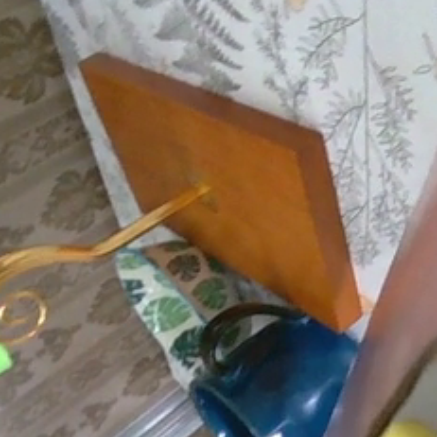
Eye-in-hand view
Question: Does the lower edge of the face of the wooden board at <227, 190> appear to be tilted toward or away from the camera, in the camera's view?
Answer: Away.

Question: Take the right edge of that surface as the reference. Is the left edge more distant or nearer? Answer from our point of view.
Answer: More distant.

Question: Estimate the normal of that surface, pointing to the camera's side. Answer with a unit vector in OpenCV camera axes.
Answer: [-0.76, 0.53, -0.38]

